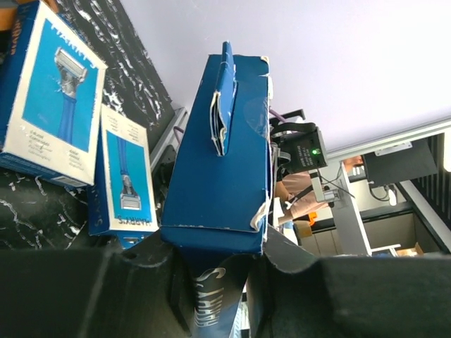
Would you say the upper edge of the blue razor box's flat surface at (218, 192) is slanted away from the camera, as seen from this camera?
yes
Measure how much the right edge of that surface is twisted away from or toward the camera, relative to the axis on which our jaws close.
toward by 3°
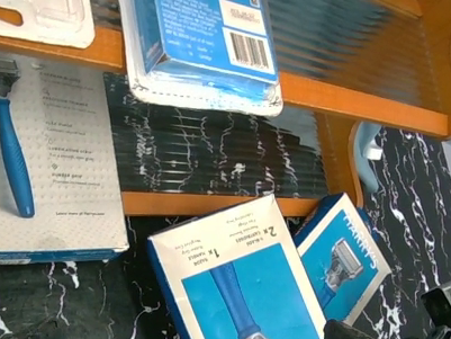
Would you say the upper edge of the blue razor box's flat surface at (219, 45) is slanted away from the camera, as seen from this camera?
yes
